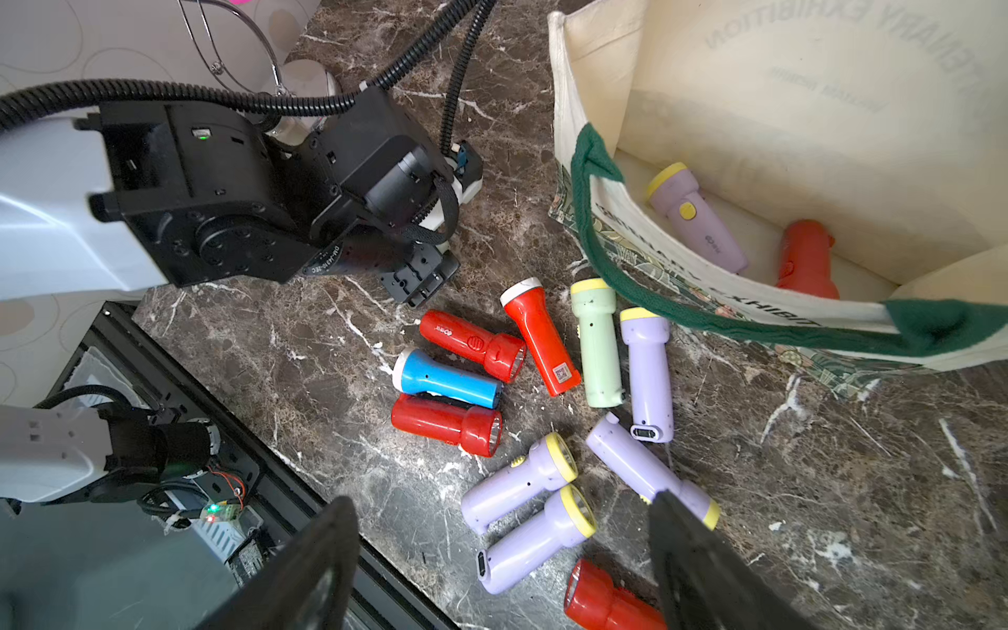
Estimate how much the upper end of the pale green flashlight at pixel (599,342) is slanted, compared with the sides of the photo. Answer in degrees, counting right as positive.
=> -7
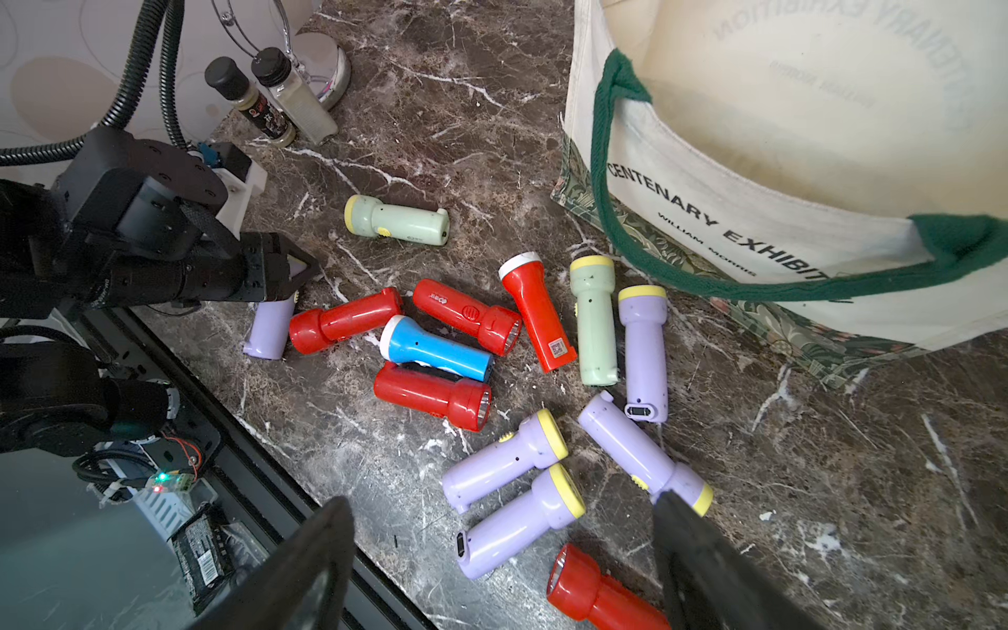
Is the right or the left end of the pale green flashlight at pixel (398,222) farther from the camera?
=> The left end
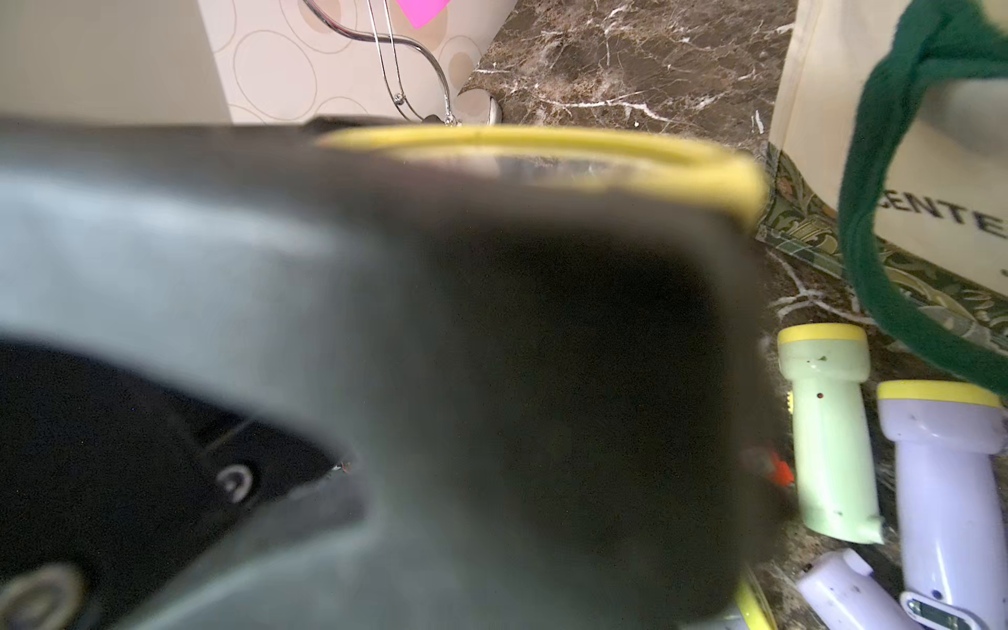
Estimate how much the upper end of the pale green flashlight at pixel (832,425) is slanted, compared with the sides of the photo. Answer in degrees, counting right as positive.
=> -3
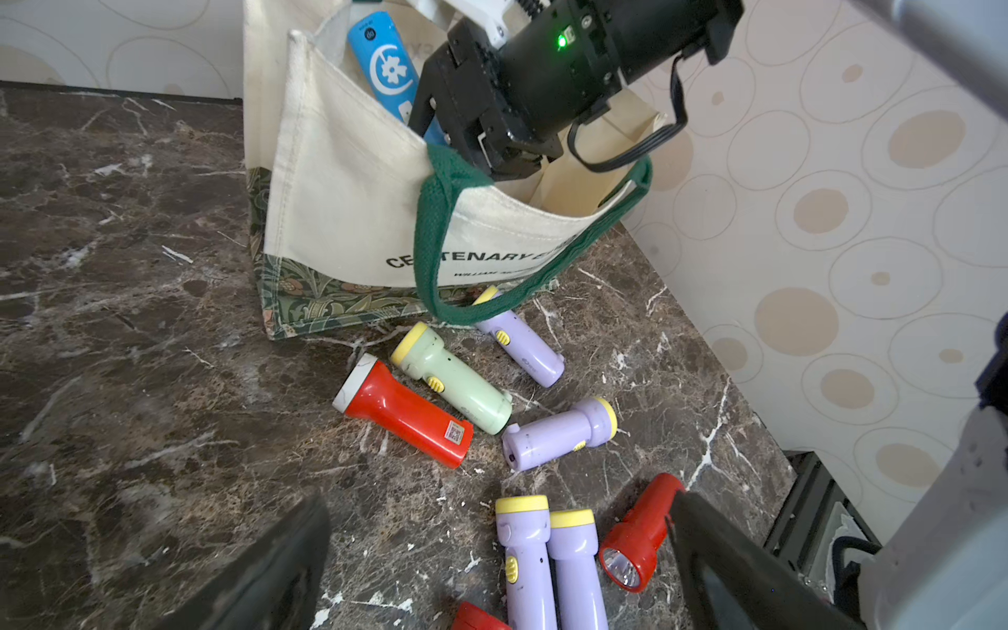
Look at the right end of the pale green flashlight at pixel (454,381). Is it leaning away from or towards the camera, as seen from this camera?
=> Away from the camera
